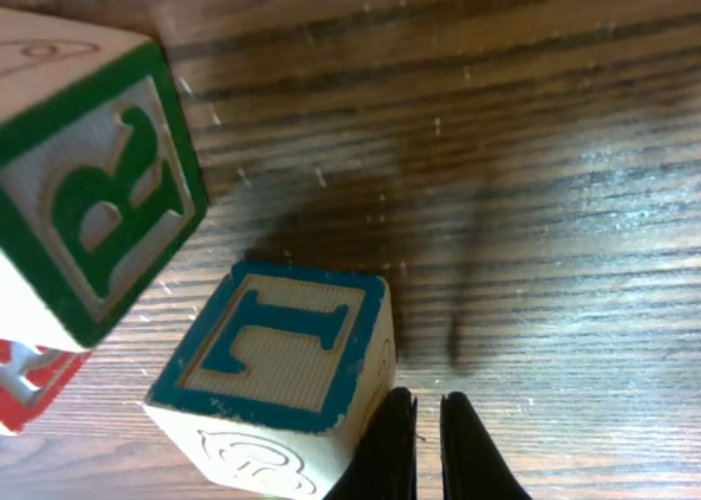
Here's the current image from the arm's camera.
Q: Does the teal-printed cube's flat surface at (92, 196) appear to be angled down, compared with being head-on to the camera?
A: Yes
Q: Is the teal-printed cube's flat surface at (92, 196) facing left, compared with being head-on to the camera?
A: No
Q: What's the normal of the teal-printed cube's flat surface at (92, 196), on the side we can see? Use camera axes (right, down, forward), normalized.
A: [0.96, 0.18, -0.22]
